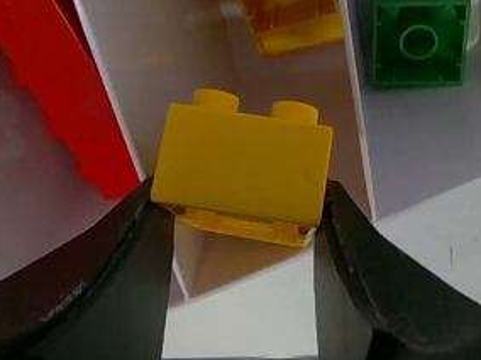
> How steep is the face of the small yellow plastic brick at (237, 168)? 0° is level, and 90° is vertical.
54 degrees.
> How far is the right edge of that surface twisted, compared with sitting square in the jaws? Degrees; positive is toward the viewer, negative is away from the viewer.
0
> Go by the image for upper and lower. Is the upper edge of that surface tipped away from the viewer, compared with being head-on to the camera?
Yes.
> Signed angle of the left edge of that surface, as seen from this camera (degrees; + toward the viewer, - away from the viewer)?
-3
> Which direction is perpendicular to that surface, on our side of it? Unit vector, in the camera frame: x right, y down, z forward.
[-0.05, -0.27, -0.96]
